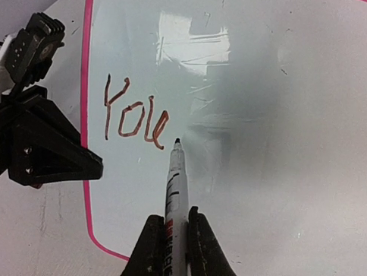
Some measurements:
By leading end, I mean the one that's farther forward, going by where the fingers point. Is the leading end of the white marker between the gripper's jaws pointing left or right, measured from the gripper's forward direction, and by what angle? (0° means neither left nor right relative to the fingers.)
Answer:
right by 1 degree
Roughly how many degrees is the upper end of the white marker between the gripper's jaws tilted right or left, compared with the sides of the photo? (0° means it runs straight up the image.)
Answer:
right by 1 degree
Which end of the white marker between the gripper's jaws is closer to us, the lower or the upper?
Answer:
the lower end
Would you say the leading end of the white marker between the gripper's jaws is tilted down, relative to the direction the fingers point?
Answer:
yes
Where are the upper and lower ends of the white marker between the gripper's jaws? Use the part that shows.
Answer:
(177, 138) and (176, 275)
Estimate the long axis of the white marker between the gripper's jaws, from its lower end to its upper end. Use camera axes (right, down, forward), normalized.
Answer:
(-0.02, -0.35, 0.94)
